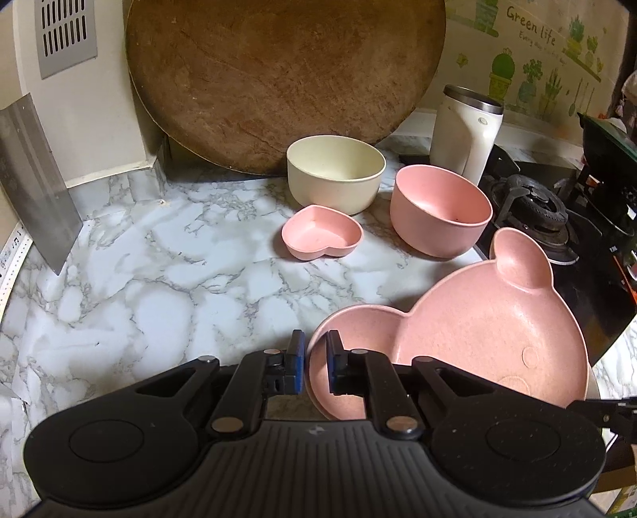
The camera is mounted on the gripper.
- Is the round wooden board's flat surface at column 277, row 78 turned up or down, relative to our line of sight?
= Down.
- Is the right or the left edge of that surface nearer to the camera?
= The left edge.
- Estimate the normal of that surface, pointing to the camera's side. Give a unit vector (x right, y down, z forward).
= (0.37, 0.72, -0.59)
